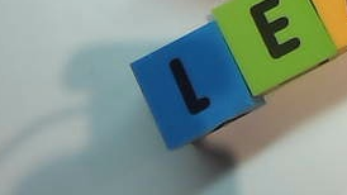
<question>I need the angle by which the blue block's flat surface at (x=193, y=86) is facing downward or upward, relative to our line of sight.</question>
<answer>0 degrees</answer>
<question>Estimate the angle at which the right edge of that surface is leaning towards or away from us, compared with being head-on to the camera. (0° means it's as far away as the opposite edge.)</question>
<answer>Towards us by 13 degrees</answer>
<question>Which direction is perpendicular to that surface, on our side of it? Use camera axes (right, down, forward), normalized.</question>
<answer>x=-0.26, y=0.02, z=-0.97</answer>
